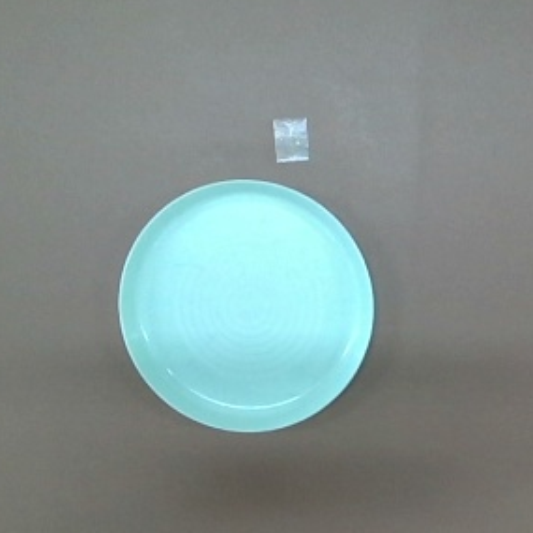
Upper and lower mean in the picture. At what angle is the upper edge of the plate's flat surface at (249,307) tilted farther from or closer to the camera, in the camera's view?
closer by 7 deg
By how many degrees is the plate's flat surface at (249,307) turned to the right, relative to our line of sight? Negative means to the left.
-6
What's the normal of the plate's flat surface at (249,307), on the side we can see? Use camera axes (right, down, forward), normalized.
[-0.08, 0.06, -0.99]
